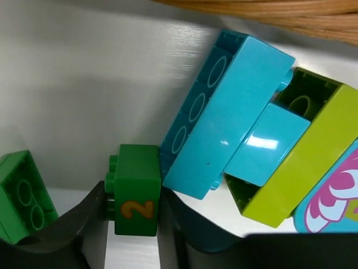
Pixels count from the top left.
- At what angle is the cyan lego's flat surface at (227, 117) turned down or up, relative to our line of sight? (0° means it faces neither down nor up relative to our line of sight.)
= down by 21°
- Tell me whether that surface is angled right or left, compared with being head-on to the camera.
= right
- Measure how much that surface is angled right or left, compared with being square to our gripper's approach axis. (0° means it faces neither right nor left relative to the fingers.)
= left by 3°
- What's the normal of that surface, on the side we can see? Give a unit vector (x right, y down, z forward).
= (0.09, 0.39, -0.91)
